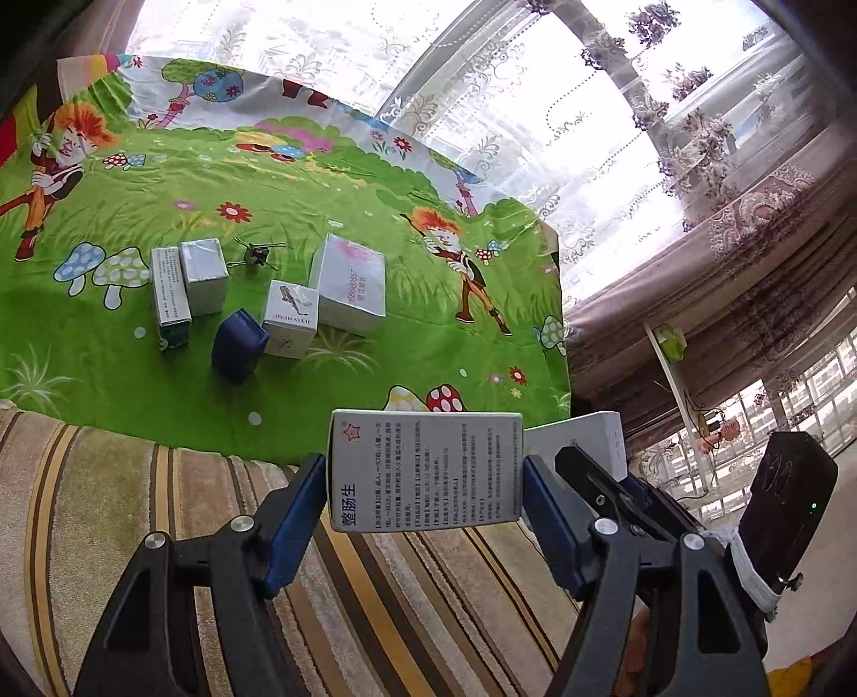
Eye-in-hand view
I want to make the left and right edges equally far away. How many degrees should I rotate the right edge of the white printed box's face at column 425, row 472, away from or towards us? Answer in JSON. {"turn": "towards", "degrees": 14}
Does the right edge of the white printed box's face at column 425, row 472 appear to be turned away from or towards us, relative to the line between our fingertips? away
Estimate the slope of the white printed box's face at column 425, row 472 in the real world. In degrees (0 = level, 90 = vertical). 29 deg
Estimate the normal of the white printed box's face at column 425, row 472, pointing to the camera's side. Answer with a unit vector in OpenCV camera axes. (0.25, -0.29, -0.92)
